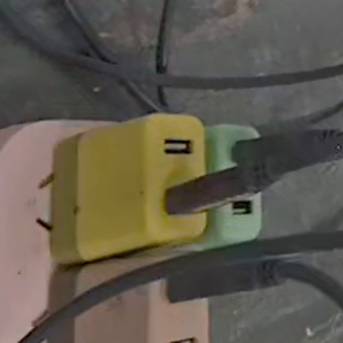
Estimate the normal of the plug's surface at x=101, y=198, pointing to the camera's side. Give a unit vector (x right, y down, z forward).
x=-0.68, y=-0.05, z=-0.73

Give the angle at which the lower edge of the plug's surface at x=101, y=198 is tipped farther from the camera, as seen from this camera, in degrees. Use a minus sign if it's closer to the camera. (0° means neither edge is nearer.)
-3

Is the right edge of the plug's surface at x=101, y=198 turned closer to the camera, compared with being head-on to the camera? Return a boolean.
true

